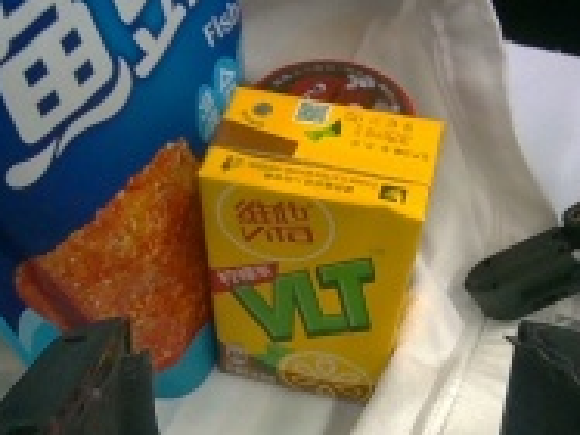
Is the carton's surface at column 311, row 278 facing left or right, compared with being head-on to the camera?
left

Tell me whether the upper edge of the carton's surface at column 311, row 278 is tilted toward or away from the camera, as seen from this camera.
toward

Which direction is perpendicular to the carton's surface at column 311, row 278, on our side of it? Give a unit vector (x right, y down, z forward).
x=-0.24, y=0.68, z=-0.69

